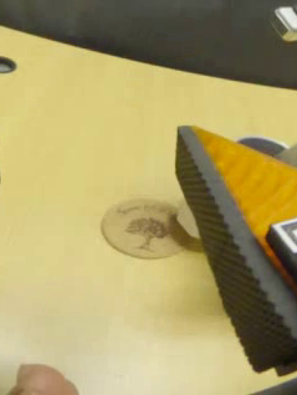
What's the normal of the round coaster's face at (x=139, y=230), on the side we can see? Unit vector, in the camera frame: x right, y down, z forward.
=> x=0.27, y=-0.60, z=-0.75
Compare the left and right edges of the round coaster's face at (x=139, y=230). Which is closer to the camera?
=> The left edge
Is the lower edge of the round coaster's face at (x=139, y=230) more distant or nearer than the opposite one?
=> Nearer
